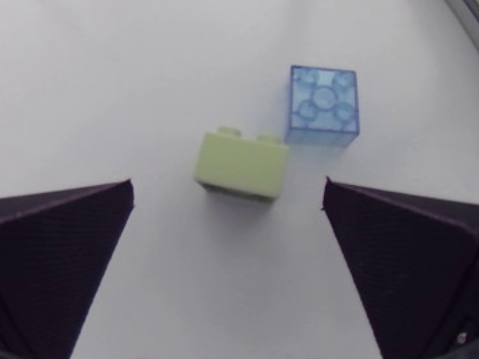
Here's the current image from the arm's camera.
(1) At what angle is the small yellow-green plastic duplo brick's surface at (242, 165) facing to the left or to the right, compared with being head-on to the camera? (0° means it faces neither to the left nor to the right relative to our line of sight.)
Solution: left by 1°
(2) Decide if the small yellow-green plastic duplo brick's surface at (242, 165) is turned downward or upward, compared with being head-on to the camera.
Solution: up
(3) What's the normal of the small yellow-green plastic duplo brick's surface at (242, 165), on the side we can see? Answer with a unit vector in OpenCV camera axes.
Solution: x=-0.03, y=-0.17, z=-0.98
